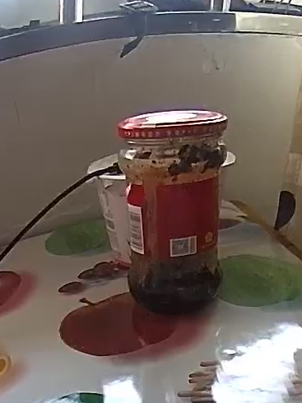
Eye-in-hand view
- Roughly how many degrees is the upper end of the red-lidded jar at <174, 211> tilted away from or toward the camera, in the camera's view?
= 18° toward the camera
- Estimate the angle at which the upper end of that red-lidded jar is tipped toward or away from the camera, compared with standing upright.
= 2° away from the camera
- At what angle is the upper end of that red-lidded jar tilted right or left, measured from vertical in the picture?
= 0°
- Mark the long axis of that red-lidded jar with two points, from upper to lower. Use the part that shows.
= <175, 110> and <175, 313>
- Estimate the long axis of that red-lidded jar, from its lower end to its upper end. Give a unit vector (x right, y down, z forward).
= x=-0.06, y=-0.96, z=-0.28
